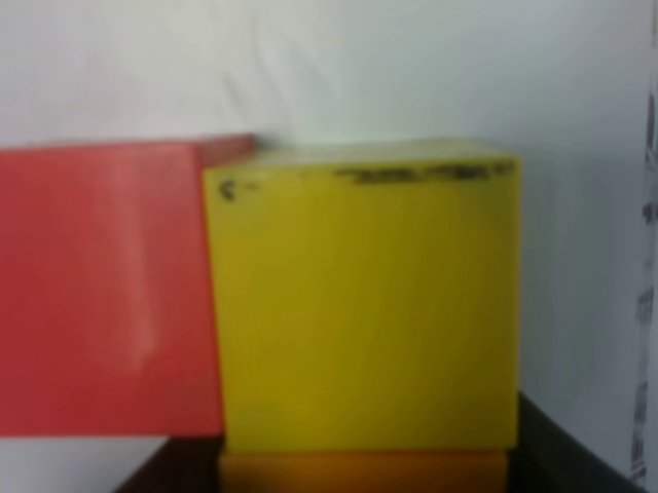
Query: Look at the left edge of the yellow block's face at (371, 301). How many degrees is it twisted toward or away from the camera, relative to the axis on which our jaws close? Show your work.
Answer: Normal (right, down, forward): [-0.03, 0.25, -0.97]
Line between the fingertips: [1.00, 0.01, 0.03]
Result: away from the camera by 4°
